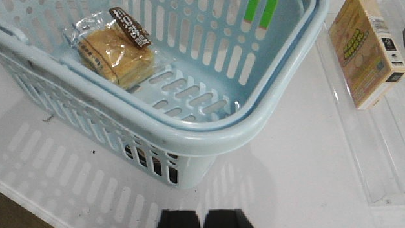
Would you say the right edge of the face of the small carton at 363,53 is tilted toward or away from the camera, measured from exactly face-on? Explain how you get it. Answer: Normal (right, down, forward): [-0.99, 0.00, -0.15]
Result: toward
